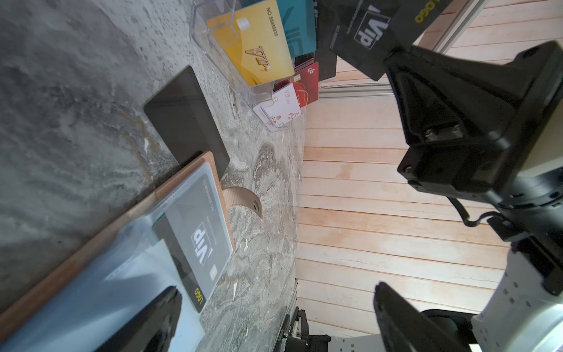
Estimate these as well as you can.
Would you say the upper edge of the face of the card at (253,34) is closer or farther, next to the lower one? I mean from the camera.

Closer

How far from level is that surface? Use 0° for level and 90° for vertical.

77°

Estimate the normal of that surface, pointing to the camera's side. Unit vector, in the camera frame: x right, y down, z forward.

(0.09, 0.93, -0.35)

